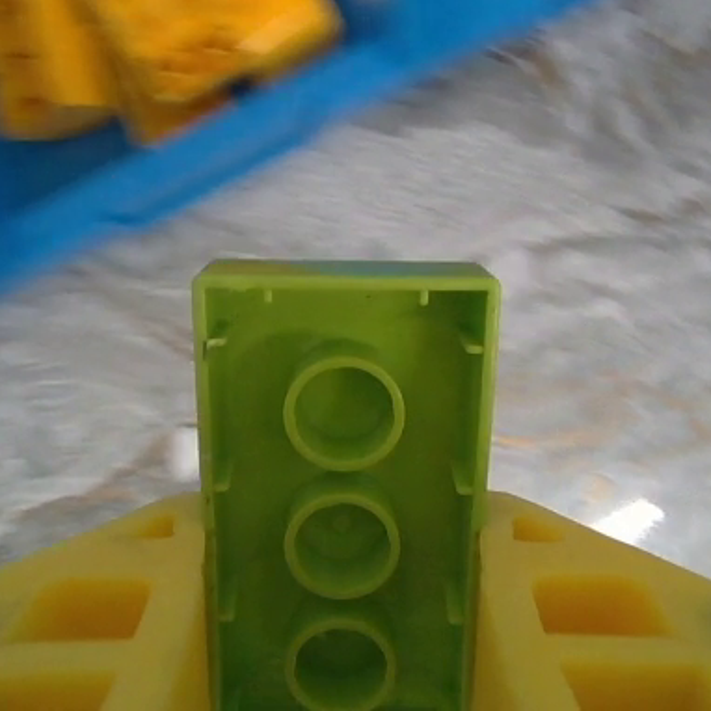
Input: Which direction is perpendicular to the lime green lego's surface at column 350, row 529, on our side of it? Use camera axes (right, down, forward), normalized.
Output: (0.03, 0.24, -0.97)
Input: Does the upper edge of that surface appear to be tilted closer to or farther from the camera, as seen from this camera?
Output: Closer to the camera.
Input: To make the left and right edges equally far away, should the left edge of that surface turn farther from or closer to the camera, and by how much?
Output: Turn it 1 deg farther from the camera.
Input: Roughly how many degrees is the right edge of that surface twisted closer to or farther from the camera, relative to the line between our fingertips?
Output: 0 deg.
